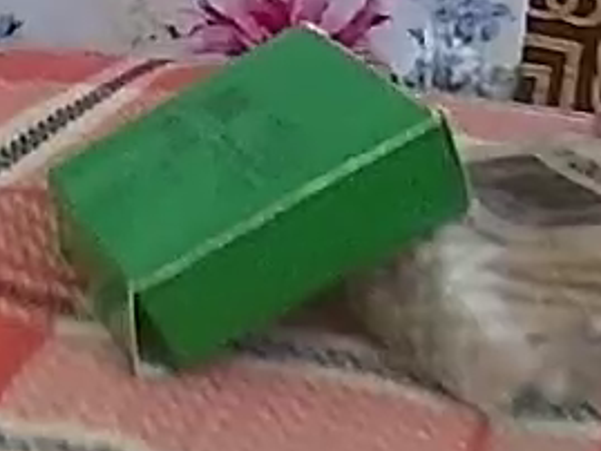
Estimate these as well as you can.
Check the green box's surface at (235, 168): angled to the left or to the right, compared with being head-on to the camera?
left
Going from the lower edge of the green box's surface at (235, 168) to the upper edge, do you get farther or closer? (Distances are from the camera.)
farther
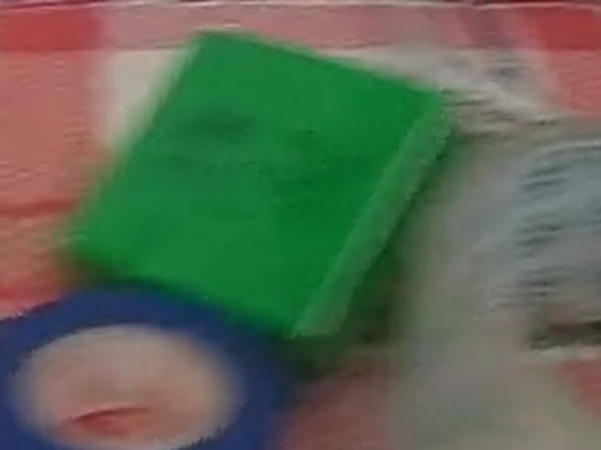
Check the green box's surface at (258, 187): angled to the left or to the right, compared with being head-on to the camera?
left
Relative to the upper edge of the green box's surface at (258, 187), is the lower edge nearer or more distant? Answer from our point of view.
nearer
